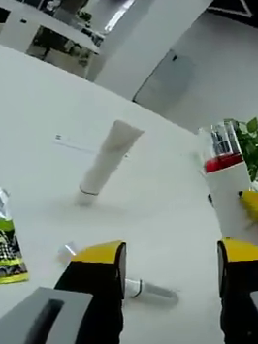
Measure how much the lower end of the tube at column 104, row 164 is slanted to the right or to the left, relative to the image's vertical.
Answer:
31 degrees left
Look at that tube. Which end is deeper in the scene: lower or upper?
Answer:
lower
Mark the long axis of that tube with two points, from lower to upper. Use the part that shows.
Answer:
column 80, row 205 and column 130, row 123
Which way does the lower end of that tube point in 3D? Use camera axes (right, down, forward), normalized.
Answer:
[-0.51, 0.74, 0.44]
